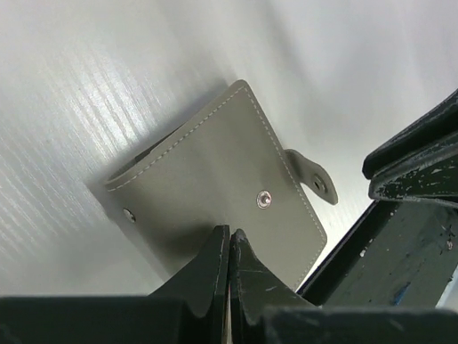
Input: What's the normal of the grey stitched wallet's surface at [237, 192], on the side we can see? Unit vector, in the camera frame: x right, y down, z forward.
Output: (0.59, 0.05, -0.81)
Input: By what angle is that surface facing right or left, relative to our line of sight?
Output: 38° right
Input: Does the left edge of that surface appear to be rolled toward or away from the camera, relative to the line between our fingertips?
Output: toward
